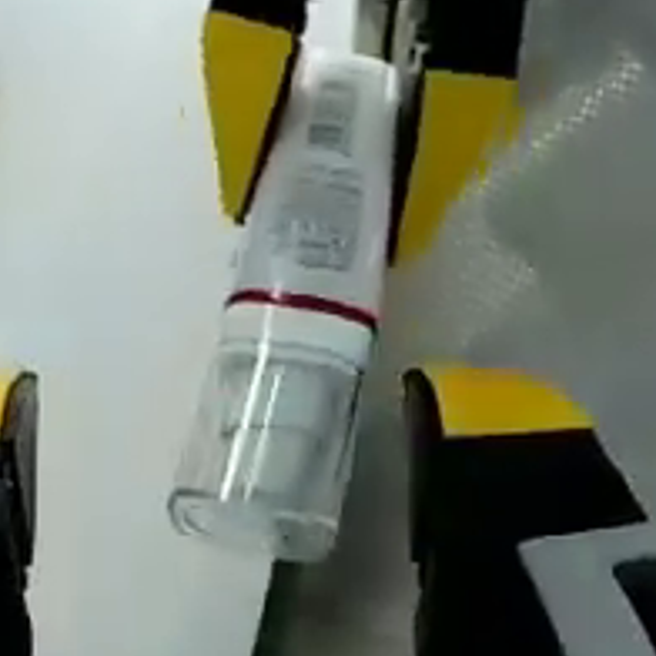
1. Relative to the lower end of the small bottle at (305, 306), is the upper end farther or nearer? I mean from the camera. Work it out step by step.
Ends: upper (350, 54); lower (248, 552)
Axis, lower to upper (right, down, forward): (0.14, -0.84, 0.53)
Result: farther
